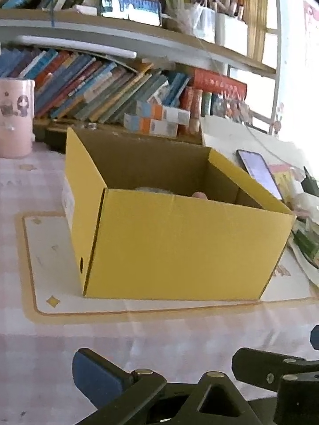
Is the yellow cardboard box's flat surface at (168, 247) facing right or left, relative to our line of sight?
Right.
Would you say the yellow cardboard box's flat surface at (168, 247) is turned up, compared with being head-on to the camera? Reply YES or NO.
NO
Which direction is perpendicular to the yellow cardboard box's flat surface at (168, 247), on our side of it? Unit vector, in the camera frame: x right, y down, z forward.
(0.34, 0.48, -0.81)
